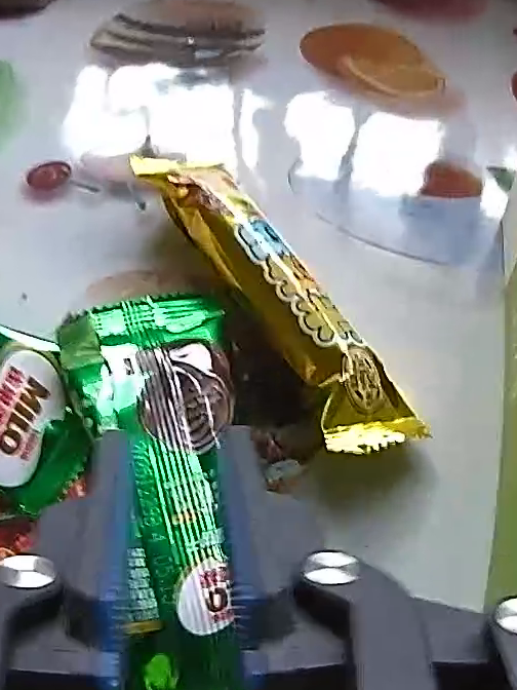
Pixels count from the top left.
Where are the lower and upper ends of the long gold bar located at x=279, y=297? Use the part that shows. x=402, y=458 and x=151, y=138
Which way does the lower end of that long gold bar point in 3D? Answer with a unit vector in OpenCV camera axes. [0.52, 0.73, -0.44]
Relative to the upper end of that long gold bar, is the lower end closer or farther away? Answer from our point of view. closer
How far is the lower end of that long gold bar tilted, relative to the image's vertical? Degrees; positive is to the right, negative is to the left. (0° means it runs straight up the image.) 38
